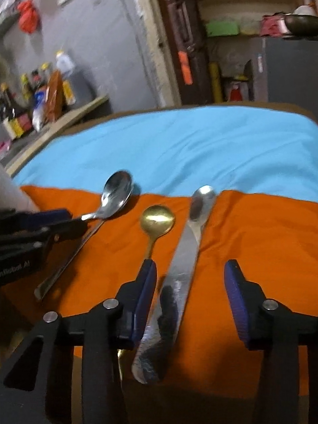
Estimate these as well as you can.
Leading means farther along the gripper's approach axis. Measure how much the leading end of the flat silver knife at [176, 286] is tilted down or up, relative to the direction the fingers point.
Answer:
Up by 35°.
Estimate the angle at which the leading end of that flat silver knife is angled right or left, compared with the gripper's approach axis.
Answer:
Right by 18°.
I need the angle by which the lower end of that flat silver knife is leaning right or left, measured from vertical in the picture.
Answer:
Left by 18°.
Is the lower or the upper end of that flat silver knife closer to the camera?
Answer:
The lower end.
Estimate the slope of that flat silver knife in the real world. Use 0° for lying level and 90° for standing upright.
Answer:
0°.
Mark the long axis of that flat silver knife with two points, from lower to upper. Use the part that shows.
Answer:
[143, 384] and [207, 185]
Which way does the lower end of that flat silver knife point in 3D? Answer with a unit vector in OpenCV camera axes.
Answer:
[-0.35, 0.74, -0.58]
